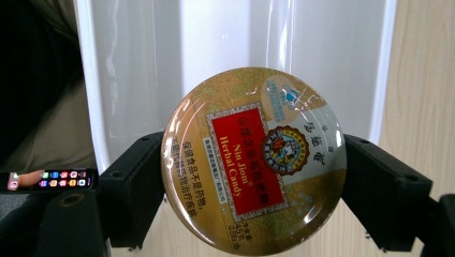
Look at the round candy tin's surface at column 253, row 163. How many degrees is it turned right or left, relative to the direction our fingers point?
right by 3°
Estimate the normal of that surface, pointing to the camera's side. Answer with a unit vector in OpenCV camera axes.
x=0.06, y=-0.05, z=-1.00
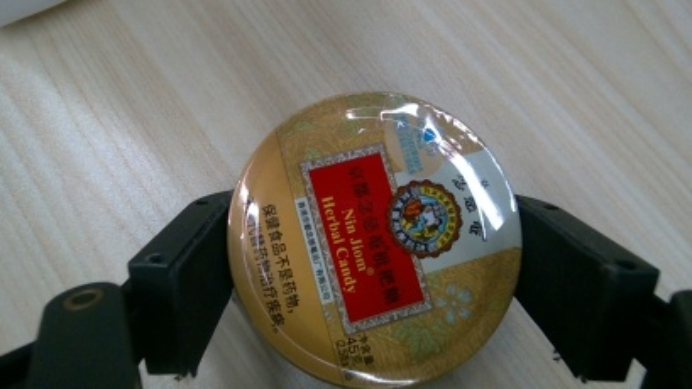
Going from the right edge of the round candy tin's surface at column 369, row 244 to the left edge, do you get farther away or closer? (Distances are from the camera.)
closer
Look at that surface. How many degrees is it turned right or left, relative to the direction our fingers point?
right by 3°
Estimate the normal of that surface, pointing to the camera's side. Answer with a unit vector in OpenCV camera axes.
x=0.08, y=-0.14, z=-0.99
